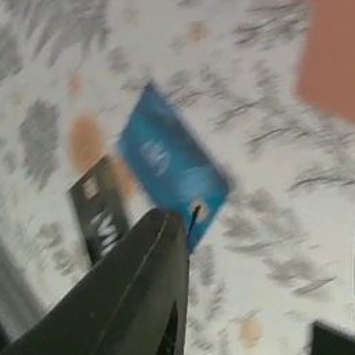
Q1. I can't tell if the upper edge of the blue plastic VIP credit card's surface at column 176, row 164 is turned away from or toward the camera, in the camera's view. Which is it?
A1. toward the camera

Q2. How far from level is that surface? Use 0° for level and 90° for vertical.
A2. 0°

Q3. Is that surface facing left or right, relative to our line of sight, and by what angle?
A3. 50° left

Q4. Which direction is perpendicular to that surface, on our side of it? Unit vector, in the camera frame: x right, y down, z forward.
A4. (-0.76, 0.11, -0.64)

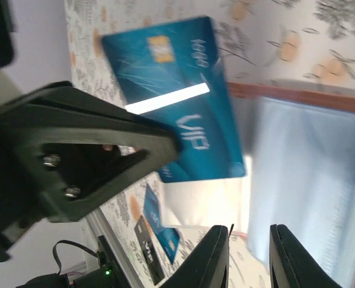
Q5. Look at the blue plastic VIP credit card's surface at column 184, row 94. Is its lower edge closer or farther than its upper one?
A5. farther

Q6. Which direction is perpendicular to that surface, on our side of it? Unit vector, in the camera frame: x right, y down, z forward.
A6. (-0.30, 0.51, -0.80)

